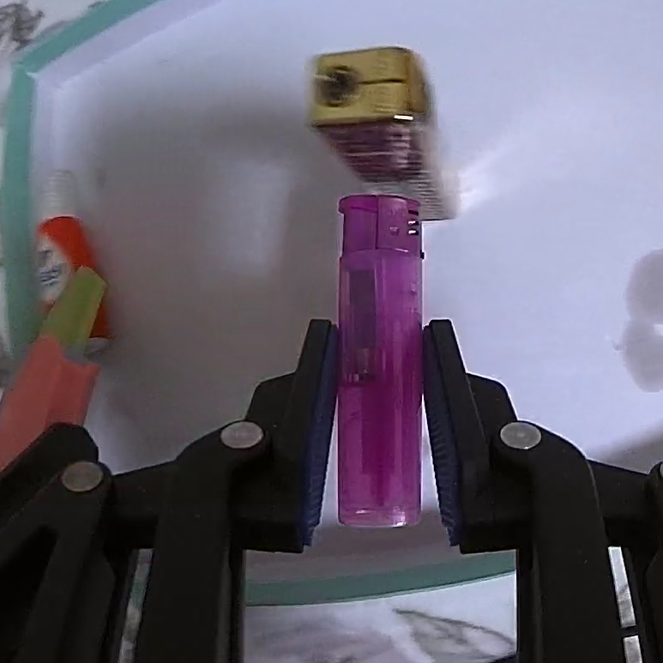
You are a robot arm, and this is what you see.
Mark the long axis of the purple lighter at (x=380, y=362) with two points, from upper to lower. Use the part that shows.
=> (x=381, y=195) and (x=378, y=527)
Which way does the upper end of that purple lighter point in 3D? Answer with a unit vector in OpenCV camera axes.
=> [0.02, -1.00, 0.01]
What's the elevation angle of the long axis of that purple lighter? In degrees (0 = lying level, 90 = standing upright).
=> 0°
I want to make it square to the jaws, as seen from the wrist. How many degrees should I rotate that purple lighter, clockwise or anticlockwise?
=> Turn it anticlockwise by 1°
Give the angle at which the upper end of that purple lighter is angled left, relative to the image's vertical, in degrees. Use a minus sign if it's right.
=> -1
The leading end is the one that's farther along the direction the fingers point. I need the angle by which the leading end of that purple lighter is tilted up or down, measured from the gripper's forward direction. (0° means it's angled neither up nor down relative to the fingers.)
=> Up by 60°
